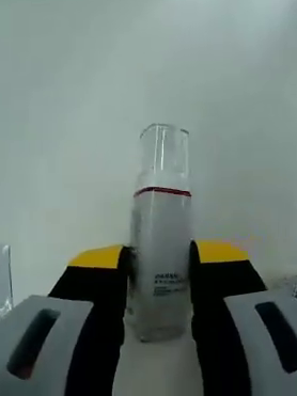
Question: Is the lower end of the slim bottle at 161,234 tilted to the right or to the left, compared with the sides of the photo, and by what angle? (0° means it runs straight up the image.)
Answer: 3 degrees left.

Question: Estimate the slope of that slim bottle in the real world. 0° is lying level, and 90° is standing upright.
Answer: 2 degrees.

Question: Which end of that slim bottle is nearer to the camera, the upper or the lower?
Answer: Lower.

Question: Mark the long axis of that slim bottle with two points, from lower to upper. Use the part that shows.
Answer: 154,342 and 165,124

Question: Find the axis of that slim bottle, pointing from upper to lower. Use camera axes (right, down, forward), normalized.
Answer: (-0.06, 0.96, -0.28)

